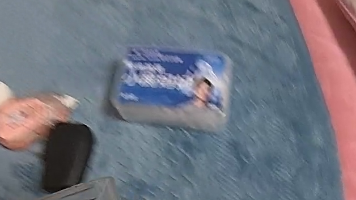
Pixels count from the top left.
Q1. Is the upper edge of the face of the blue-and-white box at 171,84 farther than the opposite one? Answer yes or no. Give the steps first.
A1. Normal (right, down, forward): [-0.06, -0.45, -0.89]
Result: Yes.

